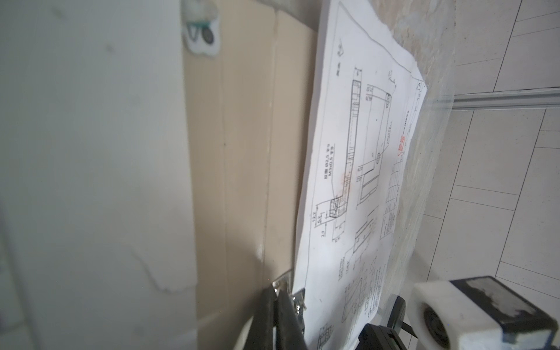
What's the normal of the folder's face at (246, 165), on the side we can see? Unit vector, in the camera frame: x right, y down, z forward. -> [0.71, 0.19, -0.68]
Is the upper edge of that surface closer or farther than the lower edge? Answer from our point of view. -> closer
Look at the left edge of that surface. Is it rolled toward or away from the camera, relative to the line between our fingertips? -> toward the camera
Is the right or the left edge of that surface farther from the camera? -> the right edge
